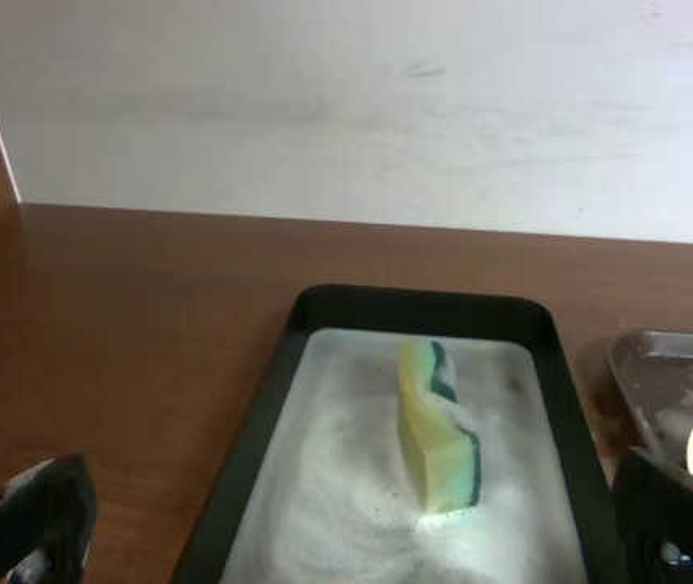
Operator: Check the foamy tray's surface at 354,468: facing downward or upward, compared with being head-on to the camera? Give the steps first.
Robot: Normal (right, down, forward): (0.00, -0.86, -0.50)
Result: Upward.
